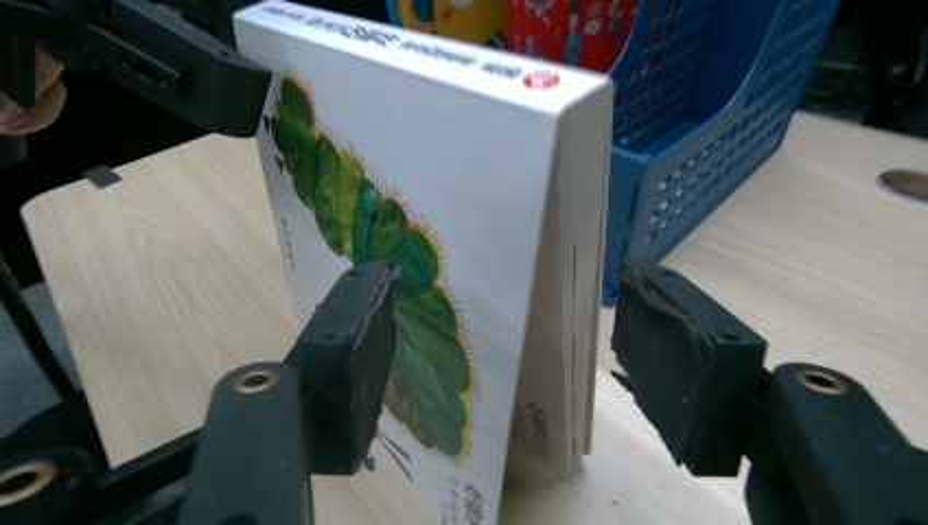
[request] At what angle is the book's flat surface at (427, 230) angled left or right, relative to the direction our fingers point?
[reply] left by 44 degrees
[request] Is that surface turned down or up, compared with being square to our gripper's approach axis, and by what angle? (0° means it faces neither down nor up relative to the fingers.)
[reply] down by 12 degrees
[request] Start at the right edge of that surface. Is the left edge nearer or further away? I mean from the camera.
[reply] further away
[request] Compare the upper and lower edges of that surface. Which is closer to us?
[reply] the upper edge
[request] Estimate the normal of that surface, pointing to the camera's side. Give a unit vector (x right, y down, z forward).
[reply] x=-0.68, y=0.36, z=-0.64
